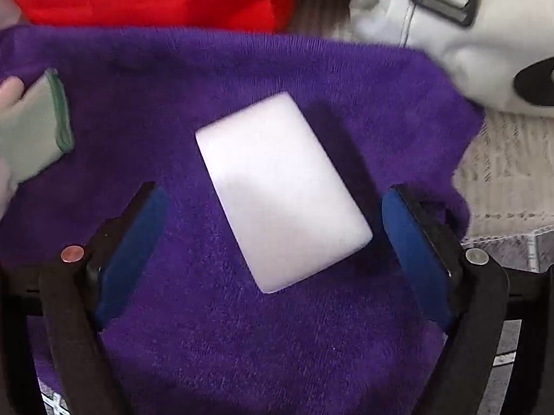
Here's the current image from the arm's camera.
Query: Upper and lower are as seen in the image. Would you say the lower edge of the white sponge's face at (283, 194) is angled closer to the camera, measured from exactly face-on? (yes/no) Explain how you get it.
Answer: Normal (right, down, forward): (-0.16, -0.24, -0.96)
Result: yes
